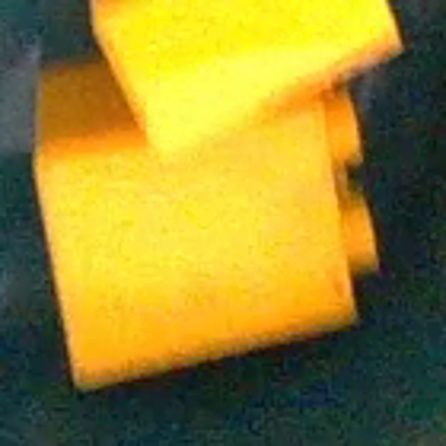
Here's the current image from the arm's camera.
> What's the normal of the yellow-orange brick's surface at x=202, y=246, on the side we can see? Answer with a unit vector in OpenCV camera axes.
x=0.11, y=0.41, z=-0.90
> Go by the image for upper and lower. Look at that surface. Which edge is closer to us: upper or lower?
the upper edge
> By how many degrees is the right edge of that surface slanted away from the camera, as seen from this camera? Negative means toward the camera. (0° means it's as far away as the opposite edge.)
6
